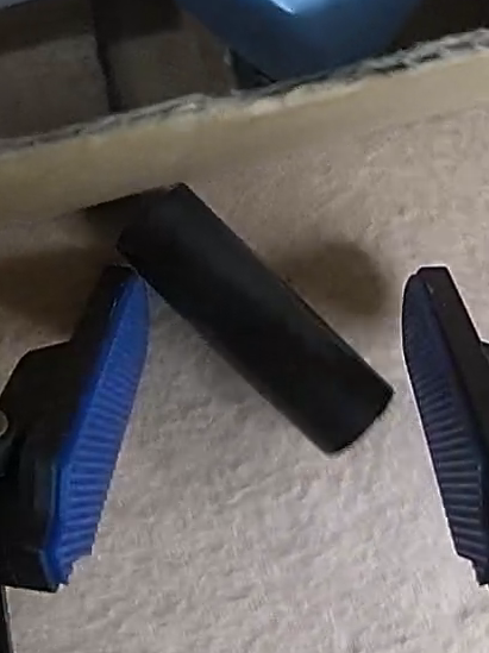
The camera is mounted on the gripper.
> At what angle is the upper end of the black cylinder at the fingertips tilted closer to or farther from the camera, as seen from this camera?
5 degrees closer to the camera
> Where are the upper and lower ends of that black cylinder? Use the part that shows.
(139, 204) and (365, 430)
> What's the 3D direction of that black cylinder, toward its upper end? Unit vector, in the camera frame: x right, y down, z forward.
x=-0.70, y=-0.71, z=-0.08
